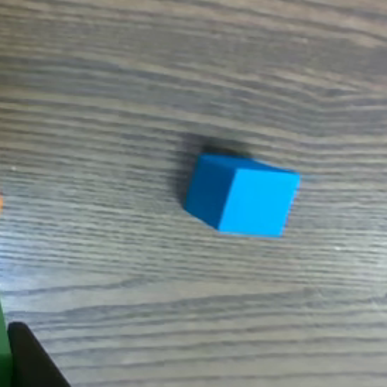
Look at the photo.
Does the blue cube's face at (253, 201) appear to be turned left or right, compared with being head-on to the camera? right
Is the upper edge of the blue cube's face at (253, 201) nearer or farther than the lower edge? nearer
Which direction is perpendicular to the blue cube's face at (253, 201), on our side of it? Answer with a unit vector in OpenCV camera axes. (0.49, 0.29, -0.83)
